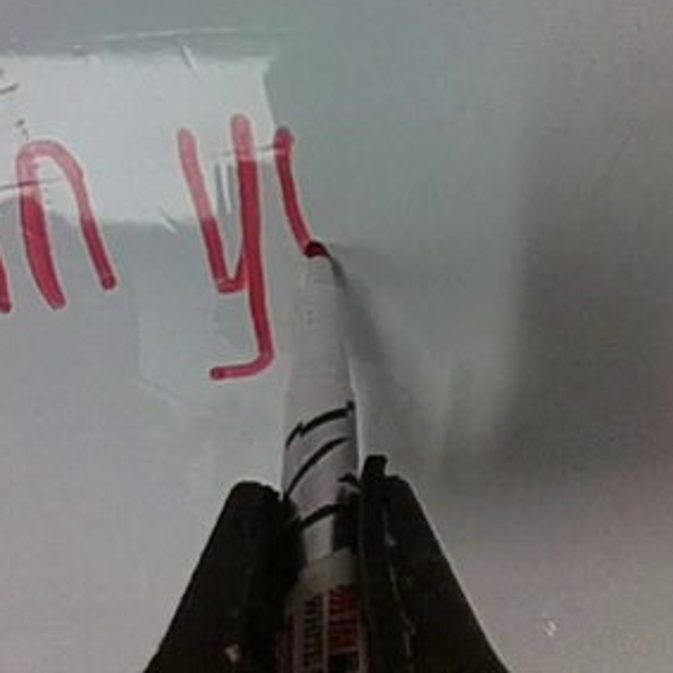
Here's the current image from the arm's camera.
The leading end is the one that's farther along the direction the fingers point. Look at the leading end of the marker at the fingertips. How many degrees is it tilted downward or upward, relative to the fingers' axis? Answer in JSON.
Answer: {"direction": "down", "degrees": 12}
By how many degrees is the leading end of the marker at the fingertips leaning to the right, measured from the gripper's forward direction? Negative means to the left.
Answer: 0
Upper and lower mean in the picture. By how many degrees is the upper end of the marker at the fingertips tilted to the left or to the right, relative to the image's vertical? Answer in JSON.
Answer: {"direction": "left", "degrees": 1}
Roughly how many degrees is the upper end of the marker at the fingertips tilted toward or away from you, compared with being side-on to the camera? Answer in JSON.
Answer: {"direction": "away", "degrees": 56}
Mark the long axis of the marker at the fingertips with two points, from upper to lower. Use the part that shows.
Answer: 317,241 and 324,671
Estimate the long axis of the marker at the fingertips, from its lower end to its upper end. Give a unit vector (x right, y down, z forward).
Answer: x=-0.03, y=-0.51, z=0.86
